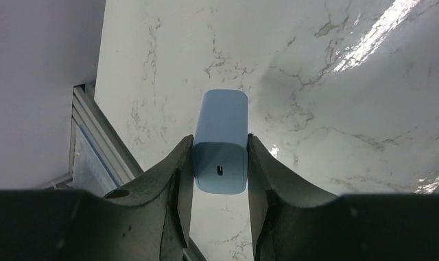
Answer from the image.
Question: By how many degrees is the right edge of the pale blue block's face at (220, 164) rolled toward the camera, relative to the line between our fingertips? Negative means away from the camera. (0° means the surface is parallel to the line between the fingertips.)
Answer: 3

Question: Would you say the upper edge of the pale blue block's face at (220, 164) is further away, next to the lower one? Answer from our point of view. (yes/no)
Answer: no

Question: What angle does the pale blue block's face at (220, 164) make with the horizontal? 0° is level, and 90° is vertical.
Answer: 40 degrees

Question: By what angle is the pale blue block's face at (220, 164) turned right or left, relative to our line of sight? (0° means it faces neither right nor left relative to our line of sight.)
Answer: left by 4 degrees

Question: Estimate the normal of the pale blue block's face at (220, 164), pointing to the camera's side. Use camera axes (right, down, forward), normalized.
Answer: (-0.06, 0.58, -0.81)

